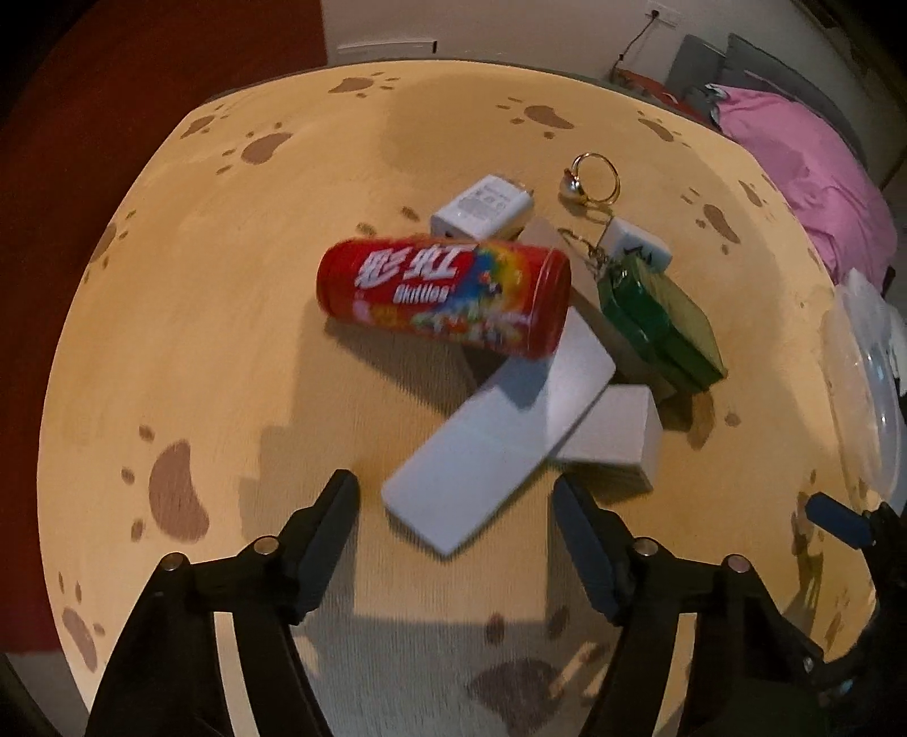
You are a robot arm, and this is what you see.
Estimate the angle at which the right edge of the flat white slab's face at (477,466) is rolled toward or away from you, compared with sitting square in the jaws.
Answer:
4° away
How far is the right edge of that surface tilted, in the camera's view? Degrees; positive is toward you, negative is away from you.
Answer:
-8
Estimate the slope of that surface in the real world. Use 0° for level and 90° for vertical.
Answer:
8°
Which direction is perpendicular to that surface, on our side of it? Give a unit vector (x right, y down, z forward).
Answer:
[0.08, -0.23, -0.97]
